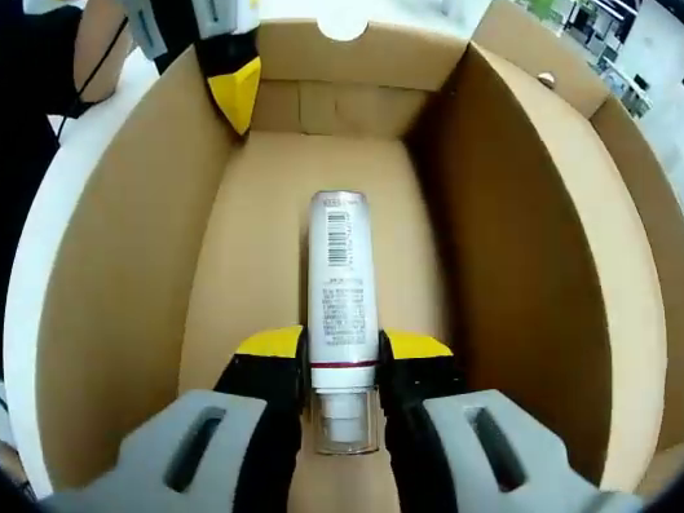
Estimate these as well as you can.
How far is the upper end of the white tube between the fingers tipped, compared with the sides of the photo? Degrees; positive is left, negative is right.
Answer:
3
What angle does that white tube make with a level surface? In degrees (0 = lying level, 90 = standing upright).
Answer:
2°.
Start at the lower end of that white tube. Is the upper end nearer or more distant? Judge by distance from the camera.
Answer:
More distant.
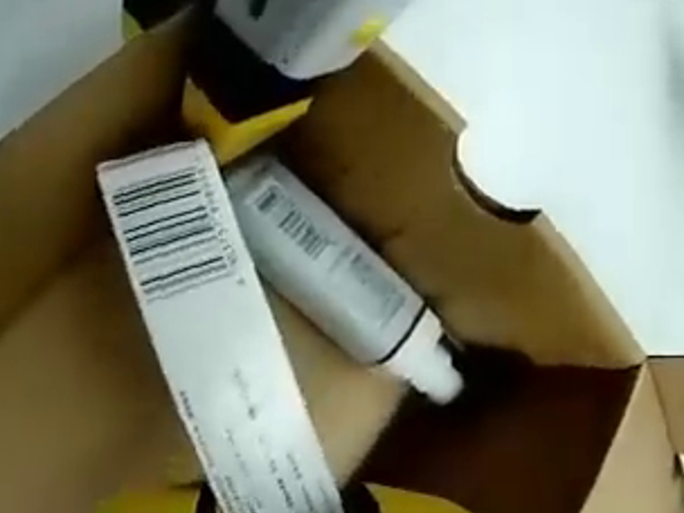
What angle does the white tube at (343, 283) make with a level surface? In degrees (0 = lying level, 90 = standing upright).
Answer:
2°.
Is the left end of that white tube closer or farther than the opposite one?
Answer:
Closer.
